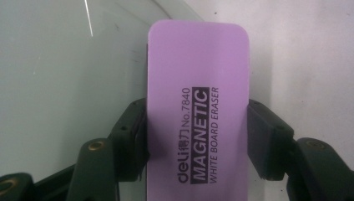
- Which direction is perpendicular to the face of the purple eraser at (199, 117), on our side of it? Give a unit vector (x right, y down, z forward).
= x=0.08, y=-0.04, z=-1.00
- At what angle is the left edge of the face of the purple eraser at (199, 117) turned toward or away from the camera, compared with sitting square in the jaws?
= 5° toward the camera.
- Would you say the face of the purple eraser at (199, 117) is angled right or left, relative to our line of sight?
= Right.
